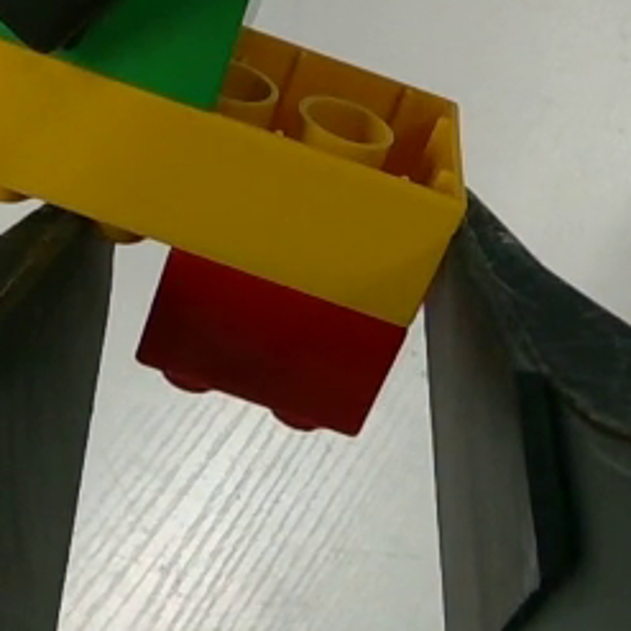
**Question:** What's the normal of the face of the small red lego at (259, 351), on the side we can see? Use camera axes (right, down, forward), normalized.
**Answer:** [-0.13, 0.52, -0.85]

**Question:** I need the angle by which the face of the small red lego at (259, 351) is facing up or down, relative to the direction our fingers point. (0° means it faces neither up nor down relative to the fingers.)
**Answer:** up by 31 degrees

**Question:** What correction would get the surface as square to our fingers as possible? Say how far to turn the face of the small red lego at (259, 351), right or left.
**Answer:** turn it right by 10 degrees

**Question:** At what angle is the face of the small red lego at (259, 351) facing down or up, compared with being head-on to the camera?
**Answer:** down by 34 degrees

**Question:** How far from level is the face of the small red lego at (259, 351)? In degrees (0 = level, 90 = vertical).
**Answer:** 41 degrees

